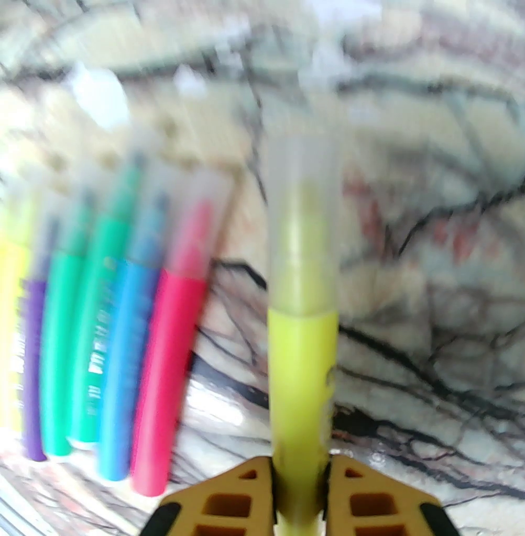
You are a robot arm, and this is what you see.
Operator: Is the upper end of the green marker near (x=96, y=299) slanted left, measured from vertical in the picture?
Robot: no
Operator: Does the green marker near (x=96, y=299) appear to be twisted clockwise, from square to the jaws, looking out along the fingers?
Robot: yes
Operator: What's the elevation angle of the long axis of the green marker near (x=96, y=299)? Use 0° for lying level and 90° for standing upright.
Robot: 4 degrees
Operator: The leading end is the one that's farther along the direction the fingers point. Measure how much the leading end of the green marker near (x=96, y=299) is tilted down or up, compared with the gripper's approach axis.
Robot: up by 59 degrees
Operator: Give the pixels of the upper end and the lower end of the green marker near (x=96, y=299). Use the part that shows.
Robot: (x=137, y=152) and (x=83, y=448)
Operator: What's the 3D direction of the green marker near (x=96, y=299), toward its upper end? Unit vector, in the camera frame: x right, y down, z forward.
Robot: (0.24, -0.97, 0.04)
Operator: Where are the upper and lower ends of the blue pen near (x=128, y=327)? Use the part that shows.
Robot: (x=167, y=173) and (x=114, y=481)
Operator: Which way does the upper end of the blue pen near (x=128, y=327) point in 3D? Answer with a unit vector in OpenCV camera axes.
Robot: (0.25, -0.97, 0.02)
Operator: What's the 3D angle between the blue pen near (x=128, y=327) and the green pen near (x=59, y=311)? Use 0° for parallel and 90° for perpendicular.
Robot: 1 degree
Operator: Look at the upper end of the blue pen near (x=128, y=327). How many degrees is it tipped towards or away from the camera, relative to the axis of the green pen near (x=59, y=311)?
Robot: towards by 1 degree
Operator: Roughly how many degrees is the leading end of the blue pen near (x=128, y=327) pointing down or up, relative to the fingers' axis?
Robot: up by 60 degrees
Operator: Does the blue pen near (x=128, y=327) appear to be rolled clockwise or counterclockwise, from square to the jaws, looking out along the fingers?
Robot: clockwise
